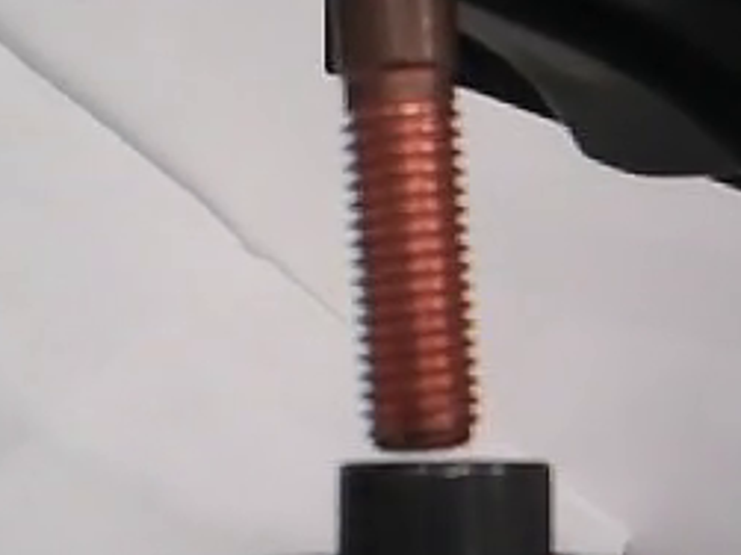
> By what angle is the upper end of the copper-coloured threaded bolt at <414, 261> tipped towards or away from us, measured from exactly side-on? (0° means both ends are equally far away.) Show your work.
Ends: upper <400, 72>; lower <428, 450>
Axis, lower to upper (right, down, forward): x=-0.07, y=-1.00, z=-0.04
Result: 2 deg towards us.
